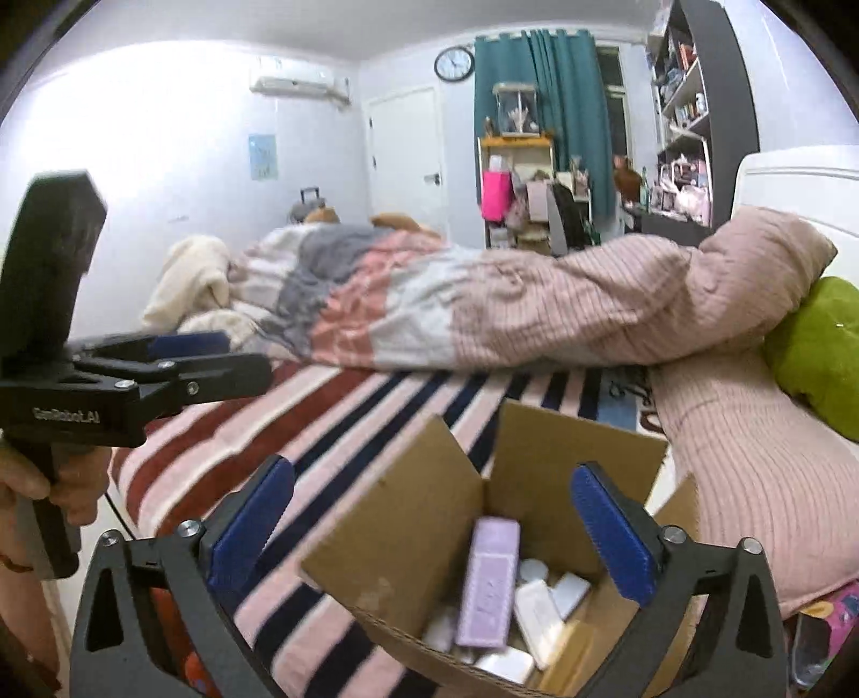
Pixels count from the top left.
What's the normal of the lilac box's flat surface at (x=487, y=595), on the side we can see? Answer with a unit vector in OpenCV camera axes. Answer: x=-0.08, y=-0.68, z=-0.73
